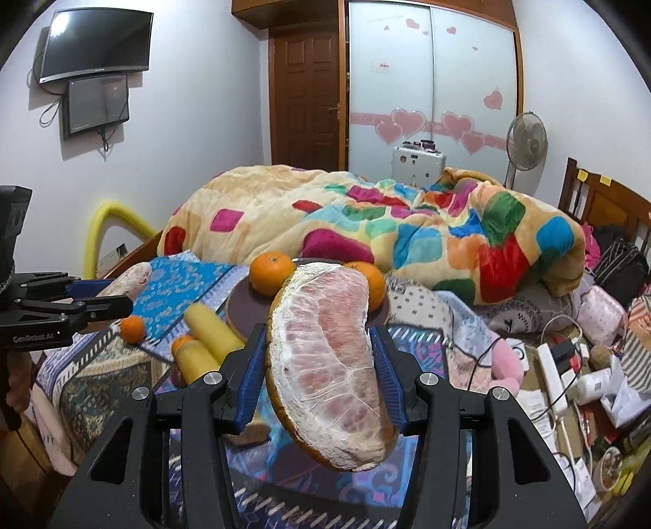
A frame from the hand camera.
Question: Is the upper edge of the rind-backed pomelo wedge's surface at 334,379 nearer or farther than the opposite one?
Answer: Farther.

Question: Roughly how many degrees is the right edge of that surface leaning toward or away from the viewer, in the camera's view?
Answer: 15° away.

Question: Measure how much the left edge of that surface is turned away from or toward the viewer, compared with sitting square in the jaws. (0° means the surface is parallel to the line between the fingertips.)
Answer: 10° toward.

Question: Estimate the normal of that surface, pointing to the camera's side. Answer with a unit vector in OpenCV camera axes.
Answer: [0.20, -0.70, -0.68]

